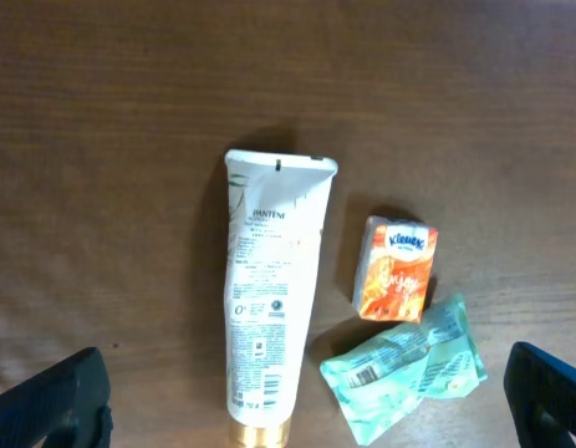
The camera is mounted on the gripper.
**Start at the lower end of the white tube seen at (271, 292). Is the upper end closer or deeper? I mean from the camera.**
closer

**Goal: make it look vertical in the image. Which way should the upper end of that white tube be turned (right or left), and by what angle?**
turn it left by 4 deg

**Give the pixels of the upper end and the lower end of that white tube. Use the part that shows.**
(282, 153) and (260, 446)

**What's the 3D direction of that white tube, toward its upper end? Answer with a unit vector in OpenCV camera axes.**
[0.08, -0.99, -0.11]

